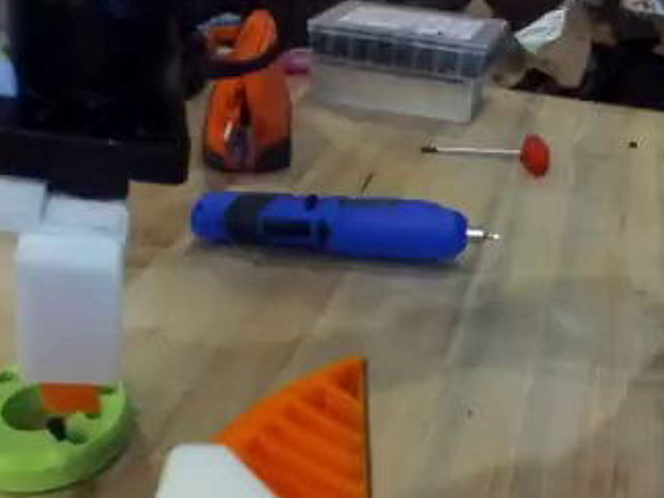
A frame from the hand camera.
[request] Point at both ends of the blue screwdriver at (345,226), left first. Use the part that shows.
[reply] (192,215) and (496,238)
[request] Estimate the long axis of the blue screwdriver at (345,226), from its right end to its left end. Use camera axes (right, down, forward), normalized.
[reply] (-0.99, -0.07, 0.14)
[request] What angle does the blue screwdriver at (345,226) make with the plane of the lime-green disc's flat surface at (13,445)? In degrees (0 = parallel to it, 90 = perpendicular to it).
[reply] 2°
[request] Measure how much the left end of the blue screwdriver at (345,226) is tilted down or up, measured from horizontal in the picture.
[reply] 4° up
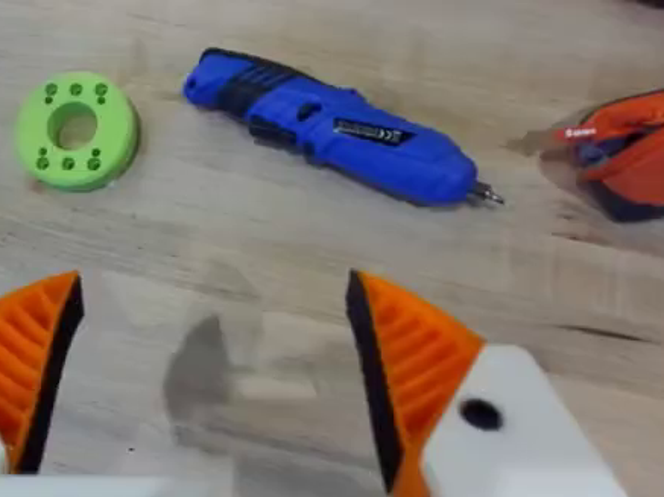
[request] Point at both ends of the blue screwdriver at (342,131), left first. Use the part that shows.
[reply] (193,62) and (502,204)
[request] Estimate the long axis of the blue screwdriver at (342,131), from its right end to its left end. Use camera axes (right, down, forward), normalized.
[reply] (-0.88, -0.47, 0.03)
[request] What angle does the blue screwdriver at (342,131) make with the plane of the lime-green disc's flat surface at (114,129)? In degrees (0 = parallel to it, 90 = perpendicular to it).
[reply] 2°
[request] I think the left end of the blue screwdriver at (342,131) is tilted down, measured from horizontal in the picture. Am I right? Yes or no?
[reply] No
